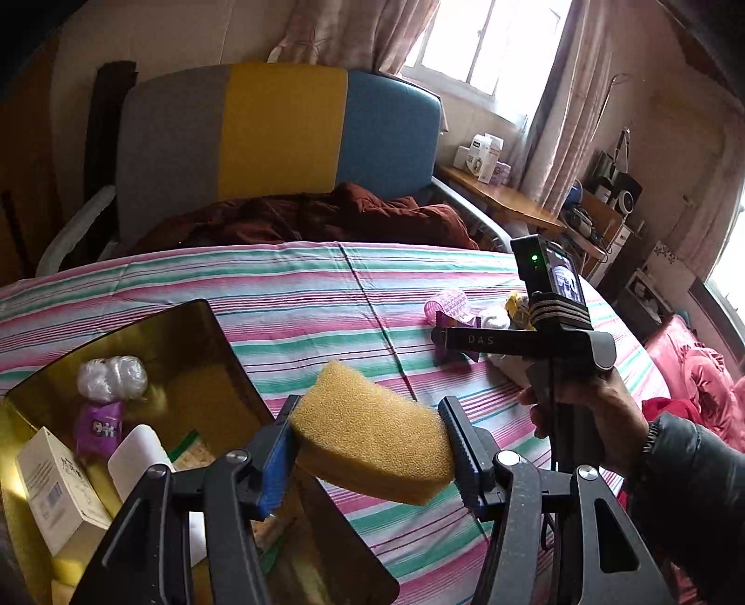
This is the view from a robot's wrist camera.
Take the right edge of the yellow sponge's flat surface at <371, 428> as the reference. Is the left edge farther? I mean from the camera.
No
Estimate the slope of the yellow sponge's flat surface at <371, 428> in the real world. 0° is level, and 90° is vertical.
5°
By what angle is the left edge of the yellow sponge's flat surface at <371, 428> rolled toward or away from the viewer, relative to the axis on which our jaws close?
Toward the viewer by 8°
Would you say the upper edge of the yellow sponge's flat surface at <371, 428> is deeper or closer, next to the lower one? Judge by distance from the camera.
Deeper
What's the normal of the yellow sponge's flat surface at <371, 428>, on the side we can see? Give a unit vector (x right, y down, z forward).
[0.15, -0.79, -0.59]
